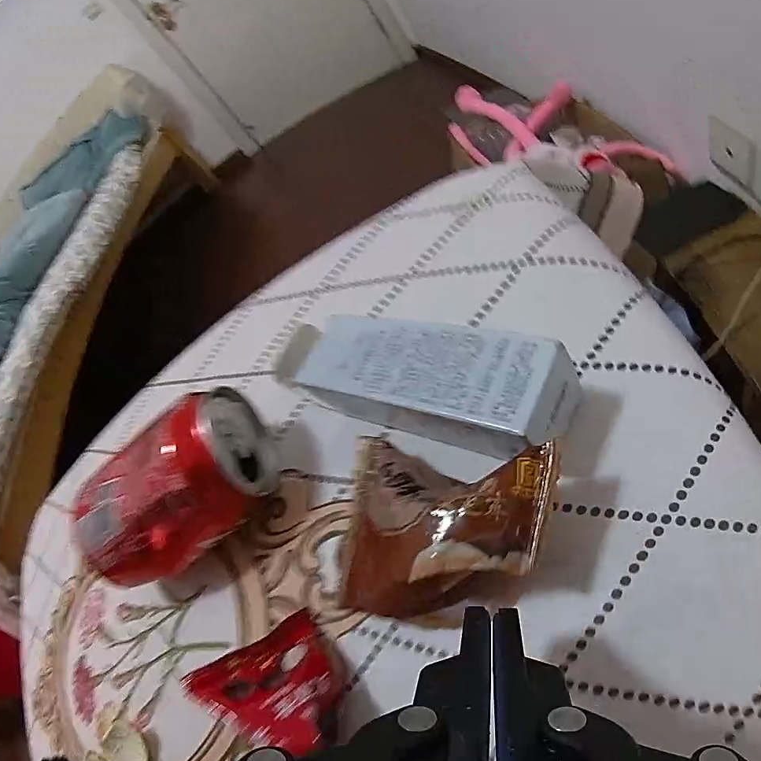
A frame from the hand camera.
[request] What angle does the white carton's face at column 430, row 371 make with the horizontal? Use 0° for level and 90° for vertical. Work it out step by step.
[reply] Normal (right, down, forward): [-0.51, -0.50, -0.70]
Up: [-0.50, -0.52, -0.69]
Result: 1°
